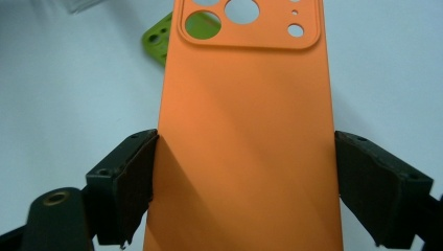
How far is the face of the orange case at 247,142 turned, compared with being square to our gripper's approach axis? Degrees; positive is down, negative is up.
-31
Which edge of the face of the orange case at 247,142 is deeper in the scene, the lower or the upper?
upper
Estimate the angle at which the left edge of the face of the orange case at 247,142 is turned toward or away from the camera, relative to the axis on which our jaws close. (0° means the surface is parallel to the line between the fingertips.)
2° away
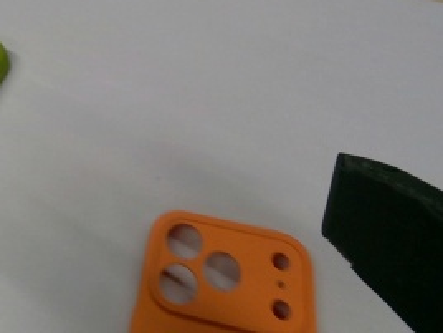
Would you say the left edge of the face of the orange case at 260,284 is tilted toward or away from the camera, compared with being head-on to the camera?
toward
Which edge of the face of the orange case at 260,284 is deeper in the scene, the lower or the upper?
upper
